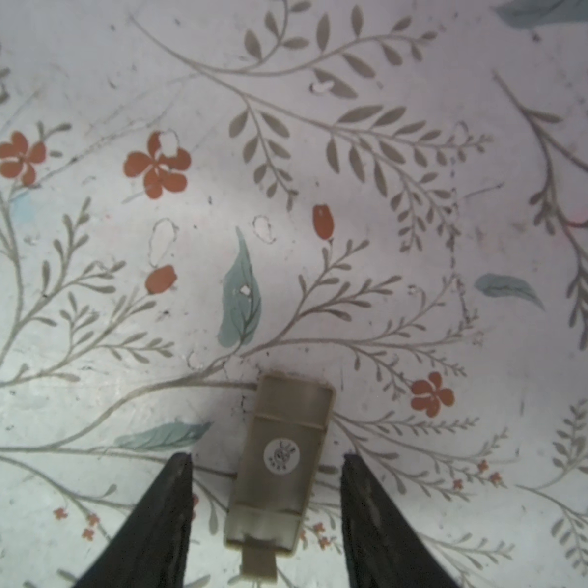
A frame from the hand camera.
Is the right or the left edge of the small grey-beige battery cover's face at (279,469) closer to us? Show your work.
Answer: Normal (right, down, forward): x=0.16, y=0.17, z=-0.97
Result: left
